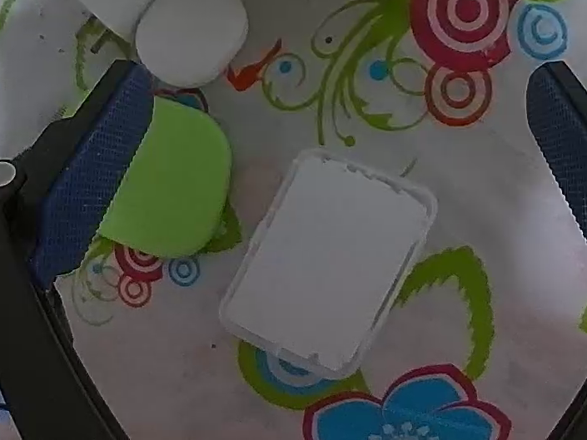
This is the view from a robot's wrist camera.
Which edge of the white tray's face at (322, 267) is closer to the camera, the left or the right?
right
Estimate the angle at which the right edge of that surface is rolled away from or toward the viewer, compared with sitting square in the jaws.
toward by 8 deg
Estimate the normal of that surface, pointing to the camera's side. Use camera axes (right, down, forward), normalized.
(-0.21, 0.02, -0.98)
